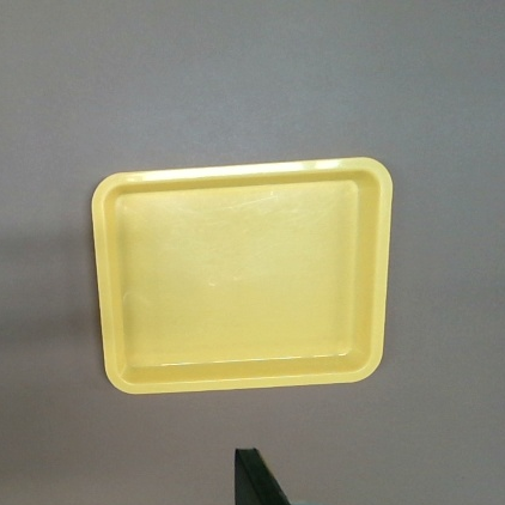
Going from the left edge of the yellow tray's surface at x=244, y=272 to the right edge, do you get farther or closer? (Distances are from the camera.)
Farther
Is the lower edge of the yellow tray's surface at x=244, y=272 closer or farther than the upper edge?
Farther
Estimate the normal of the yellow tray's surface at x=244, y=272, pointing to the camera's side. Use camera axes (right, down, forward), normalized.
x=0.23, y=0.15, z=-0.96
